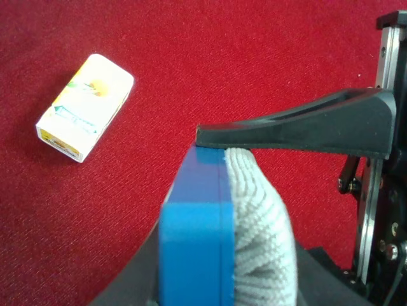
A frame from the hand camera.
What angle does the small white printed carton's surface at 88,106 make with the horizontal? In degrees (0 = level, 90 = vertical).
1 deg
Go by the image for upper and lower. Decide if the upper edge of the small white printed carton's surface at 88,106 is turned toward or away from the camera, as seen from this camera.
away from the camera
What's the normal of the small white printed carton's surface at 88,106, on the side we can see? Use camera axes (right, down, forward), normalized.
x=0.35, y=-0.23, z=-0.91
